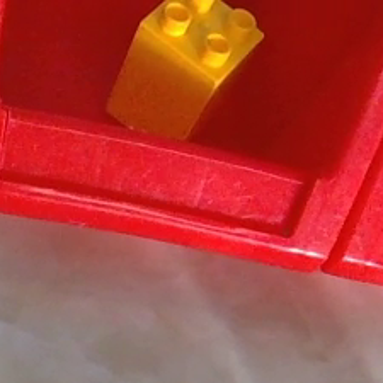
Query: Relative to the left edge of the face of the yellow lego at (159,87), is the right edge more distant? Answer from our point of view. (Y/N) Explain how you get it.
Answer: Normal (right, down, forward): (-0.48, 0.50, -0.72)
Result: N
